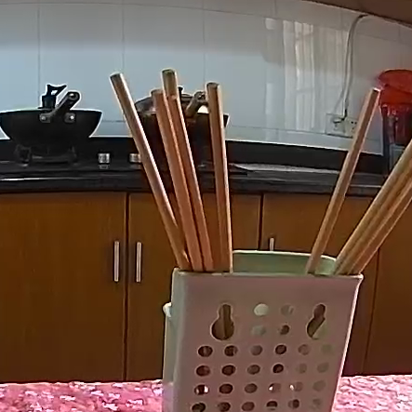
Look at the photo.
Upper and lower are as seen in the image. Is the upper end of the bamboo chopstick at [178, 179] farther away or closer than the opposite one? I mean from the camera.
Closer.
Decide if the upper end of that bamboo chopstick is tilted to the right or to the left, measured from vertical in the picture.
To the left.
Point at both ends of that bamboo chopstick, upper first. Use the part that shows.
[156, 89] and [197, 271]
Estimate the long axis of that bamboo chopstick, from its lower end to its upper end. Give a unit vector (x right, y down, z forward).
[-0.16, -0.86, -0.48]
